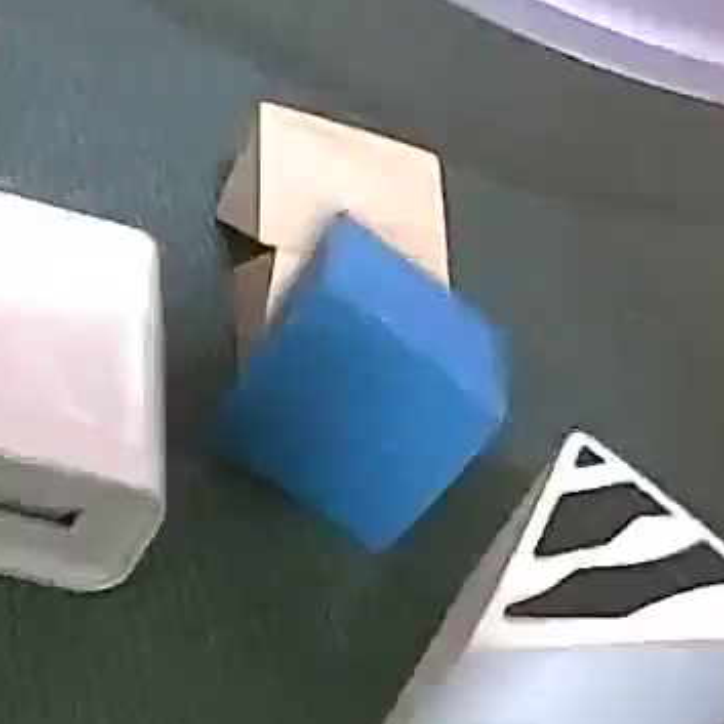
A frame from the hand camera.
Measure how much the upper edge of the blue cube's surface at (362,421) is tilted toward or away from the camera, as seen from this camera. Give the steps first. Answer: Normal (right, down, forward): x=-0.15, y=0.40, z=-0.90
Result: toward by 27°
